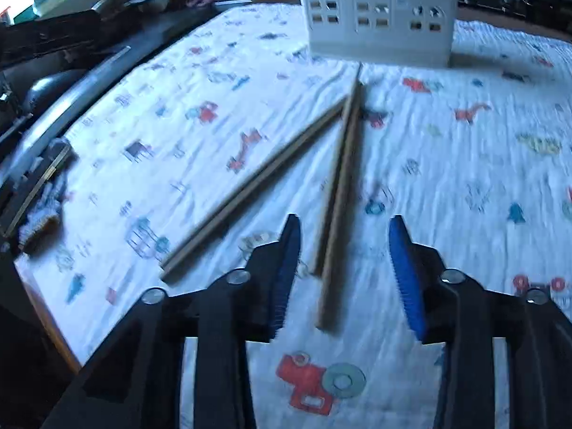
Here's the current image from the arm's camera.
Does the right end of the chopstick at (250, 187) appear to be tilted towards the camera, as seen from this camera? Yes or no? no
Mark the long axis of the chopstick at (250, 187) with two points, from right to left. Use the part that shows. (346, 100) and (159, 276)
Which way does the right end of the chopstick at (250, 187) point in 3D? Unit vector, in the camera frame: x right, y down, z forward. x=0.66, y=-0.69, z=0.30
